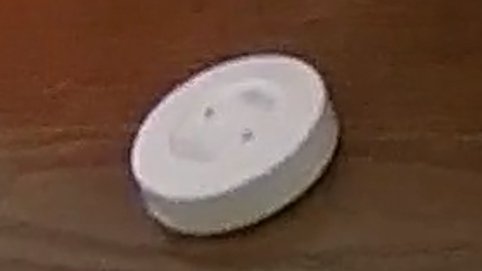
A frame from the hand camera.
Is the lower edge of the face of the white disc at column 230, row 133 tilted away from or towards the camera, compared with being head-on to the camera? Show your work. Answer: Normal (right, down, forward): (-0.36, -0.75, -0.56)
Result: Towards the camera
